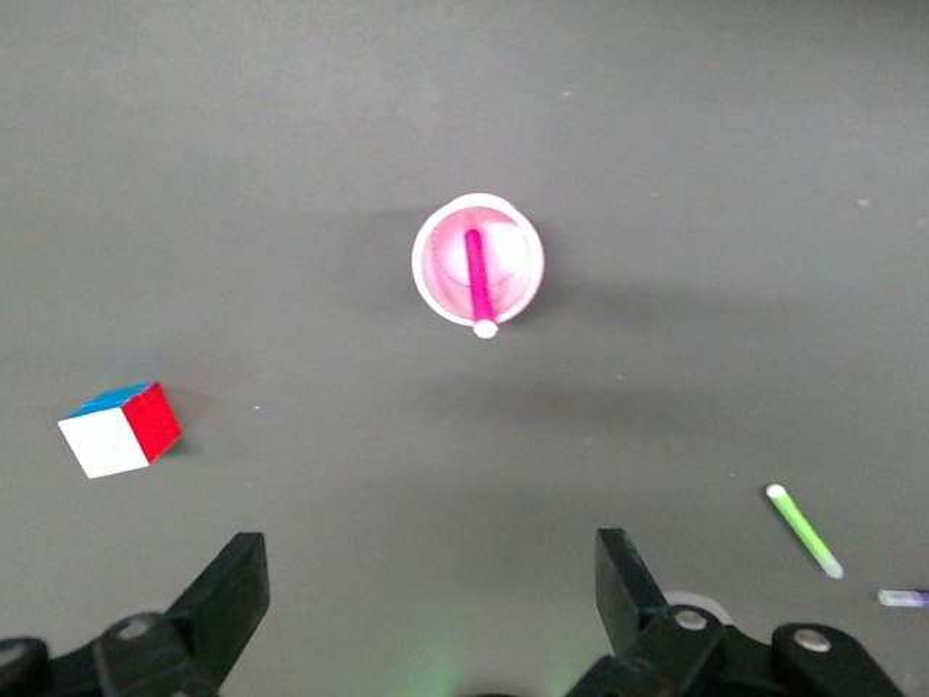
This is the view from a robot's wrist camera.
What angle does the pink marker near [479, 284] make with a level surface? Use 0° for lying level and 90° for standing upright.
54 deg.

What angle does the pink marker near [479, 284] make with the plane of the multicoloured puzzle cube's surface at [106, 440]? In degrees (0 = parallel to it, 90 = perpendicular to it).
54 deg.

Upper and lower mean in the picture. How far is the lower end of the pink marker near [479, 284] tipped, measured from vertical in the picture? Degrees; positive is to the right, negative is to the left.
8

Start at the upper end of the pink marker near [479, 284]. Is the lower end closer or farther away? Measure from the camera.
Closer.

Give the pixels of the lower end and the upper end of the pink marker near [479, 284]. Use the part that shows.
[486, 338] and [471, 229]

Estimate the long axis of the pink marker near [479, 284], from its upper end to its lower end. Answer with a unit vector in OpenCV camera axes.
[0.08, 0.81, -0.58]

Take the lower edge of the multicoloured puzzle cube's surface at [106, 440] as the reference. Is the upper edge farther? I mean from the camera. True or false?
False.

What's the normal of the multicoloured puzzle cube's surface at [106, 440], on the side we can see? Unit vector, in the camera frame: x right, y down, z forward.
[-0.02, 0.32, -0.95]

